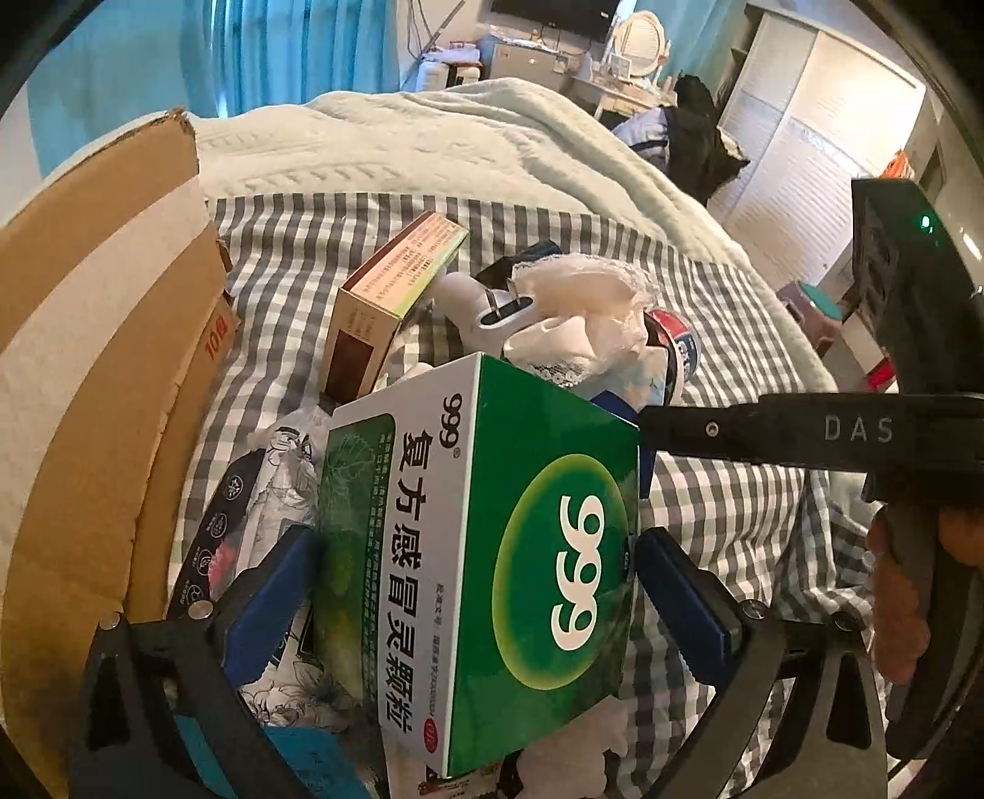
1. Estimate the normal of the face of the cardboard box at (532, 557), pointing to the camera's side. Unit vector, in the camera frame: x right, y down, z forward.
[0.67, -0.14, -0.73]
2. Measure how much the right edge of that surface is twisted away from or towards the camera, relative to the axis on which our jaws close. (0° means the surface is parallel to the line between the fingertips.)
40° away.
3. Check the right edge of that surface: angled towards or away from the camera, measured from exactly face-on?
Away.
